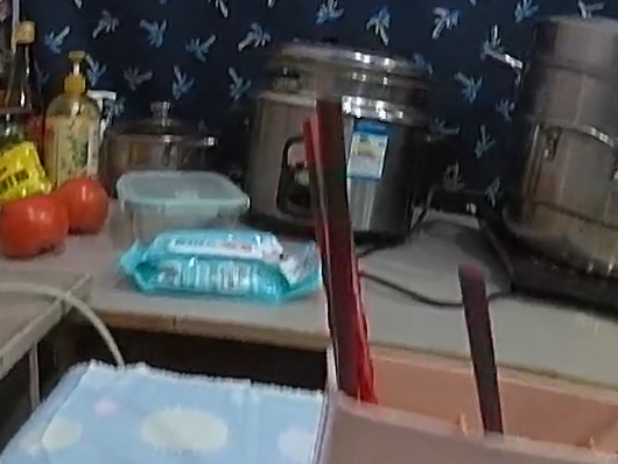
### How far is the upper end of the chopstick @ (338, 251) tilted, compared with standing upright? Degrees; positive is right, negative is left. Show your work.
Ends: upper (319, 99); lower (356, 404)
Axis, lower to upper (right, down, forward): [-0.13, -0.96, -0.25]
Up: [0.14, -0.96, -0.26]
Result: -16

